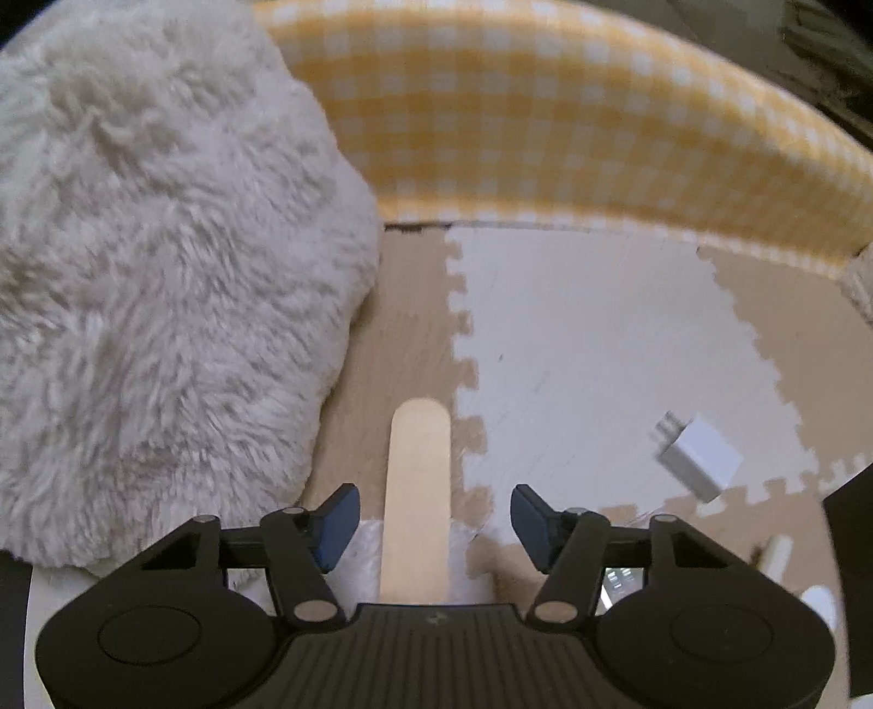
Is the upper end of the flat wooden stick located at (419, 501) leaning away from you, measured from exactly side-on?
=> yes
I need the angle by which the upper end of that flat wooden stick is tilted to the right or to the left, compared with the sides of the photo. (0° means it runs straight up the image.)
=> 2 degrees right
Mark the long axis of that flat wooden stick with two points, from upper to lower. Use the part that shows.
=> (423, 397) and (416, 604)
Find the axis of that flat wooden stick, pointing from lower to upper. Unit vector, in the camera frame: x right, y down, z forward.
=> x=0.01, y=-0.77, z=0.64
